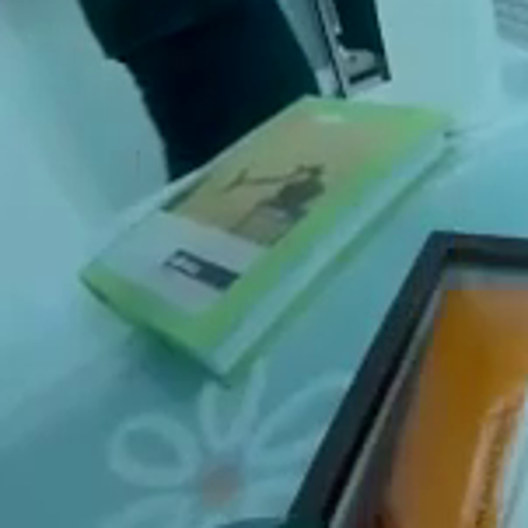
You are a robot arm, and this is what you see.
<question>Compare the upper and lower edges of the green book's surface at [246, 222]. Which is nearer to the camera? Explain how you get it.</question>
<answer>Normal (right, down, forward): (-0.42, -0.69, -0.60)
Result: The lower edge.</answer>
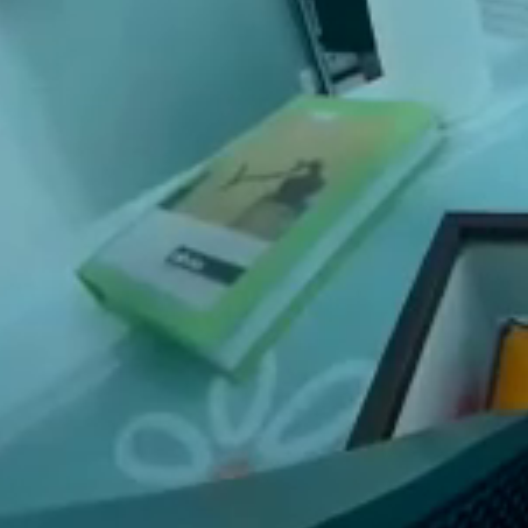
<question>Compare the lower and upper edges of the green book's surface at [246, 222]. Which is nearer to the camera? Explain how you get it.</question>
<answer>Normal (right, down, forward): (-0.41, -0.68, -0.60)
Result: The lower edge.</answer>
